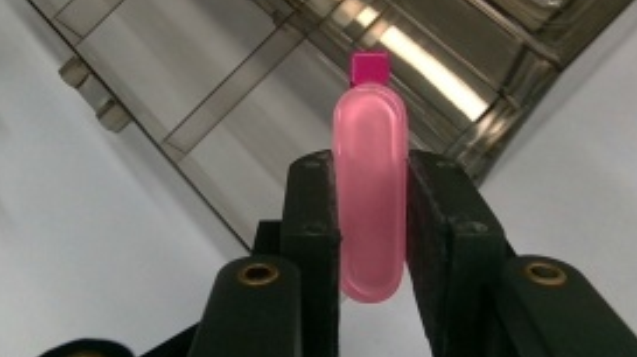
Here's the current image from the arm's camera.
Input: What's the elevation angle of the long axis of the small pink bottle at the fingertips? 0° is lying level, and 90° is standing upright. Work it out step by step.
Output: Ends: upper 372,52; lower 374,302
Axis, lower to upper (right, down, forward): [-0.02, -0.99, -0.17]
Up: [-0.14, -0.26, -0.96]
Result: 25°
